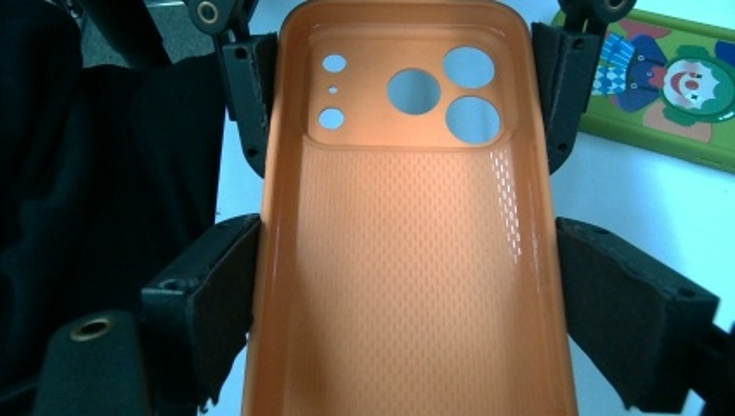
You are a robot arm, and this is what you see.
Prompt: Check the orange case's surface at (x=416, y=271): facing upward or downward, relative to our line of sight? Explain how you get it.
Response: Normal (right, down, forward): x=-0.02, y=-0.33, z=-0.94
Result: upward

